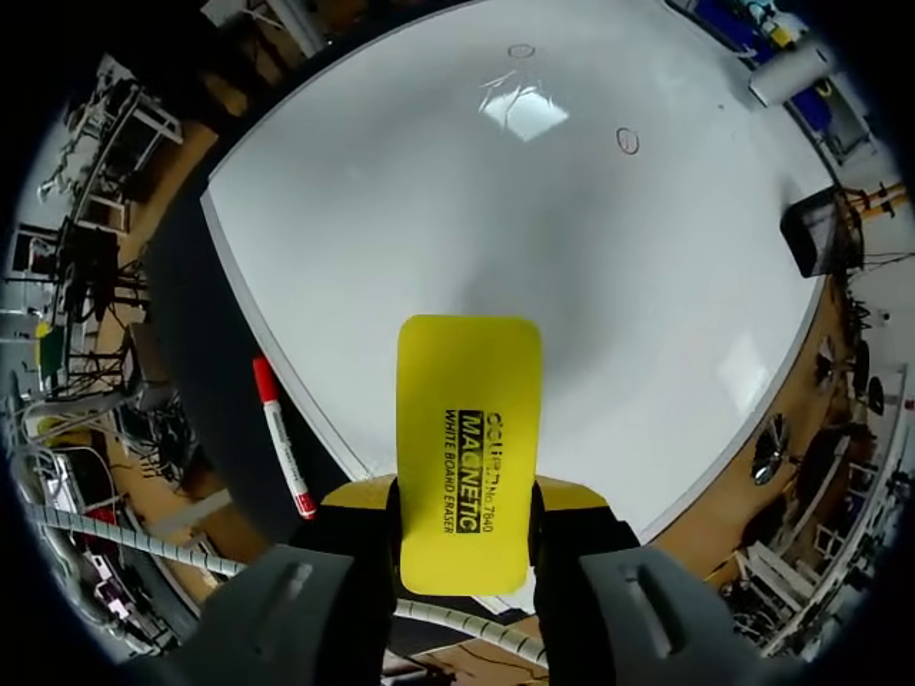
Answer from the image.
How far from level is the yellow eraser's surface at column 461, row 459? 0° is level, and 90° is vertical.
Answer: 13 deg.
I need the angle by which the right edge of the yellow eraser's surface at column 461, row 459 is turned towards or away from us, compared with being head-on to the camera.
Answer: Away by 2 deg.
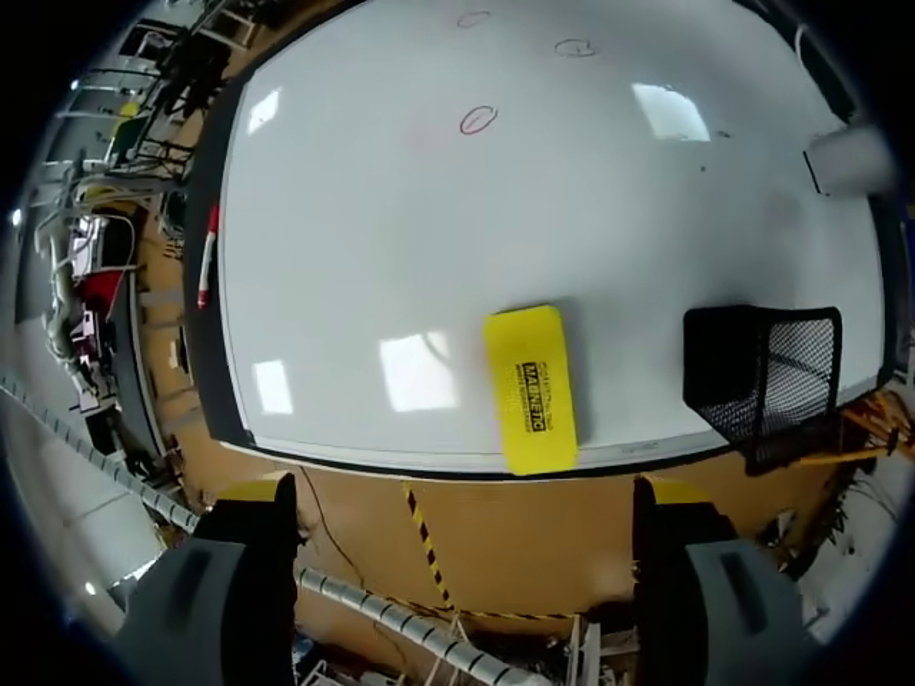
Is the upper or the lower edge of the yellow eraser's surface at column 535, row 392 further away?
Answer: Lower.
